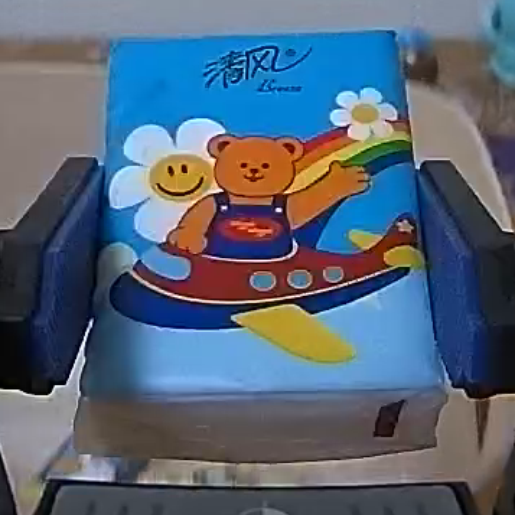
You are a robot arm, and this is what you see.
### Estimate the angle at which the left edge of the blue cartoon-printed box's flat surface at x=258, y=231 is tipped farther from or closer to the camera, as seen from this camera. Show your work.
Normal (right, down, forward): x=-0.02, y=-0.49, z=-0.87
Result: 1 degree farther

